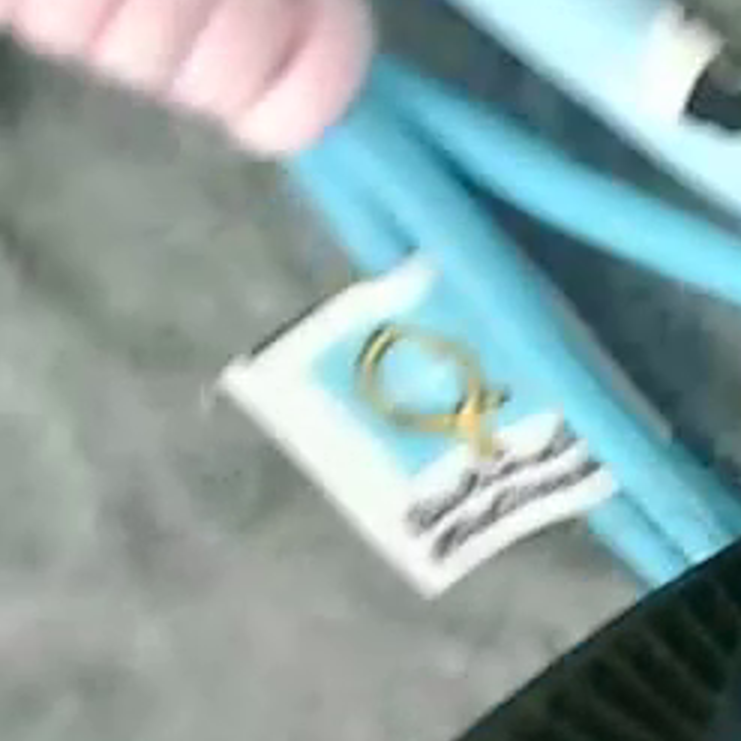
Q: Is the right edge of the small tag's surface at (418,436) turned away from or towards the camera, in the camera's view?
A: Towards the camera.
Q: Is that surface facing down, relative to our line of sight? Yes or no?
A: Yes.
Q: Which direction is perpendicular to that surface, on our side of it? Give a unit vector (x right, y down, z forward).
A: [-0.36, 0.36, -0.86]
